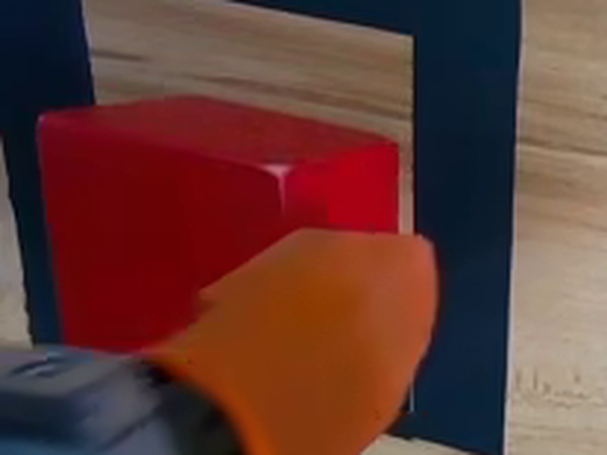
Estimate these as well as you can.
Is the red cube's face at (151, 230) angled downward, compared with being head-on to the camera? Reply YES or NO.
YES

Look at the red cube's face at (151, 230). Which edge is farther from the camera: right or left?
left

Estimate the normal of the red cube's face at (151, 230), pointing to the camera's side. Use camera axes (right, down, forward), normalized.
[-0.51, 0.21, -0.83]

